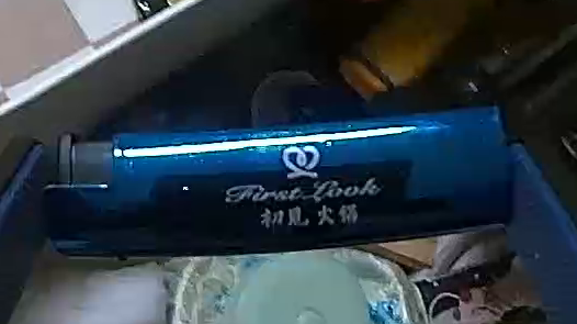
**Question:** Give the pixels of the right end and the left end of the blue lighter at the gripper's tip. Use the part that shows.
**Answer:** (511,158) and (45,206)

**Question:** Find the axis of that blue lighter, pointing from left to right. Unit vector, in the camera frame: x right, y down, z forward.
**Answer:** [0.99, -0.10, 0.01]

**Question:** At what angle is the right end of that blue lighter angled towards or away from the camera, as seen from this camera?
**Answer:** Towards the camera by 1 deg.

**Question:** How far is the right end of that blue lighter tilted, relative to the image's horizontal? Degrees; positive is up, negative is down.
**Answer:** 6

